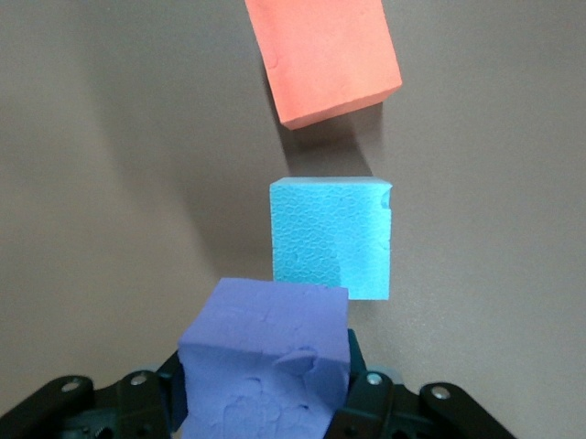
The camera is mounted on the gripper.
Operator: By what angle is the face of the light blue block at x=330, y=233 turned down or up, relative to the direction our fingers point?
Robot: down by 5 degrees
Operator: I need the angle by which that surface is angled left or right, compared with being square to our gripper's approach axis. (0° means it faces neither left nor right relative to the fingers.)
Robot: left by 5 degrees
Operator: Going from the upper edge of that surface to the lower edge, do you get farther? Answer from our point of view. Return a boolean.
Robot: true
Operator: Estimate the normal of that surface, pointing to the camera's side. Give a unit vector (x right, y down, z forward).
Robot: (-0.10, 0.17, -0.98)
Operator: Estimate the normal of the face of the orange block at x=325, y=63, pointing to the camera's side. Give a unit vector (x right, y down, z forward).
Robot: (-0.09, 0.18, -0.98)
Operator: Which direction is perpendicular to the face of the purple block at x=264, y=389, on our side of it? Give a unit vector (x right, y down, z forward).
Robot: (-0.12, 0.18, -0.98)
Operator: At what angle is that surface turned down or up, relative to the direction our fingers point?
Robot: down by 6 degrees
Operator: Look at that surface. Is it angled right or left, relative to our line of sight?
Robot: left
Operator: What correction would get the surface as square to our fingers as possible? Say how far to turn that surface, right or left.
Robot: turn it right by 6 degrees
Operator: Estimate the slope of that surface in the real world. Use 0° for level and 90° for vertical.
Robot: 2 degrees
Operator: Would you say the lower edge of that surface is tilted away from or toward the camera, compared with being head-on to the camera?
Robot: away from the camera
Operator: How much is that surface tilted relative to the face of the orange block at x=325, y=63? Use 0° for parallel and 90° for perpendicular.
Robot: 2 degrees
